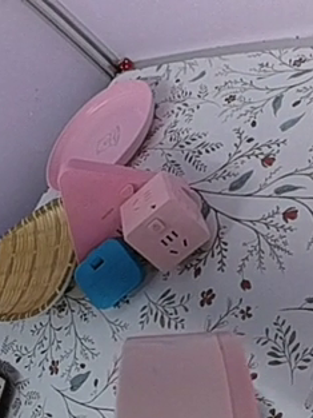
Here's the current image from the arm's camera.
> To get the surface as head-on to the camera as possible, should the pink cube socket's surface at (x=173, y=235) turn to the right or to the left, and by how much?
Turn it 12° left.
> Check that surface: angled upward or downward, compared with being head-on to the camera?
Down.
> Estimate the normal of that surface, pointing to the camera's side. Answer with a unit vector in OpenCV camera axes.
[0.15, 0.46, -0.88]
